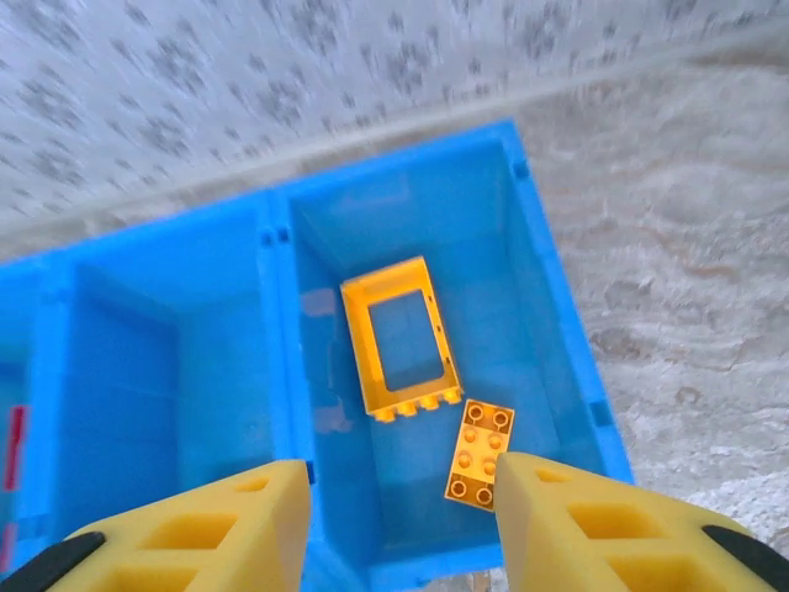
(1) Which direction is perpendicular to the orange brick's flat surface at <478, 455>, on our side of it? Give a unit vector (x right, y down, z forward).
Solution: [-0.23, -0.33, -0.91]
